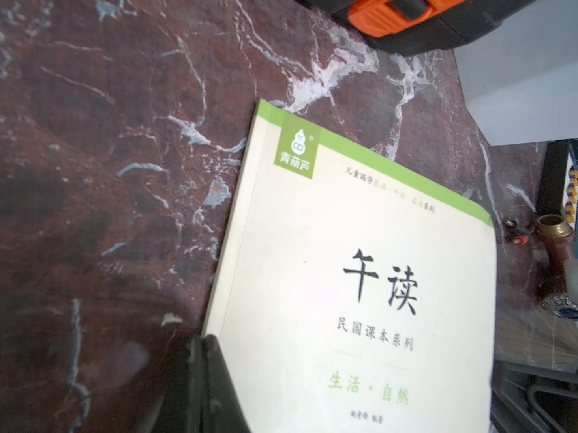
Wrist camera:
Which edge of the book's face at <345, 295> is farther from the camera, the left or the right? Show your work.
Normal (right, down, forward): [0.63, -0.11, -0.77]
Result: right
